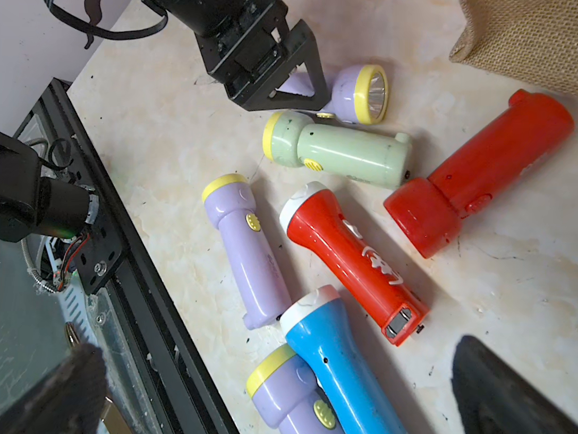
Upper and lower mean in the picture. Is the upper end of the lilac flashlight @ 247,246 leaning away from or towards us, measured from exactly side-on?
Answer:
Away
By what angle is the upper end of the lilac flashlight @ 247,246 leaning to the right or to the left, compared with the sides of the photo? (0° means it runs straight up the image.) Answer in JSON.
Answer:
{"direction": "left", "degrees": 20}
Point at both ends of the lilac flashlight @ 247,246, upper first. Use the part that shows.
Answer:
220,176 and 274,321
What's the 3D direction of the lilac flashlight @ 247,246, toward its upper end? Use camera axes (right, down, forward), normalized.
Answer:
(-0.41, -0.85, 0.32)
